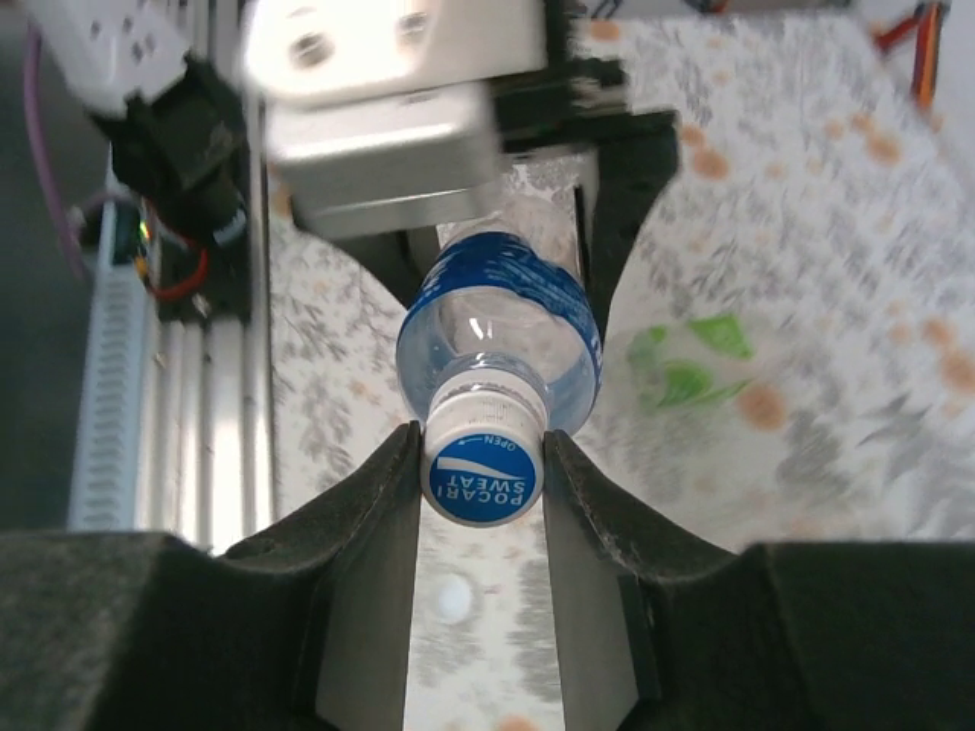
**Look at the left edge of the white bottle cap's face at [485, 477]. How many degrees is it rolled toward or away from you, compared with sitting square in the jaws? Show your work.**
Normal (right, down, forward): x=0.02, y=0.41, z=-0.91
Line between the fingertips: x=1.00, y=0.00, z=-0.01
Result: toward by 1°

